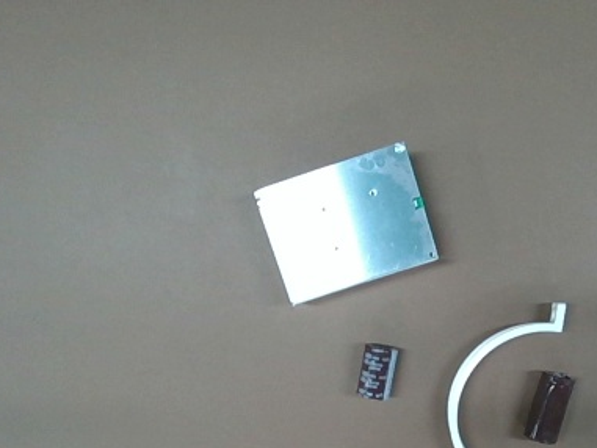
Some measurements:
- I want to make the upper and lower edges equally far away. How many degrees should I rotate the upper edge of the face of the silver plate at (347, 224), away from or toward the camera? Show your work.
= Normal (right, down, forward): x=-0.18, y=-0.05, z=-0.98
Result: Turn it toward the camera by 3°.
